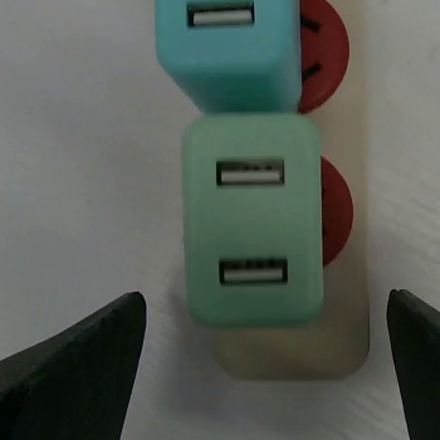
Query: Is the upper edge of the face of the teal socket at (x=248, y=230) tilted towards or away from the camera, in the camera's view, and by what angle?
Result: 3° towards the camera
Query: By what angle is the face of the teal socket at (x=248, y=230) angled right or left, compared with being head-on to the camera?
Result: 5° left
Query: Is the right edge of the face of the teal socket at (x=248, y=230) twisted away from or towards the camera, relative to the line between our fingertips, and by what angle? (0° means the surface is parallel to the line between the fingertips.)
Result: 1° towards the camera
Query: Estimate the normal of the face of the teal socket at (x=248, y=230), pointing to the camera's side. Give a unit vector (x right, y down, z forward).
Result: x=-0.15, y=0.03, z=-0.99
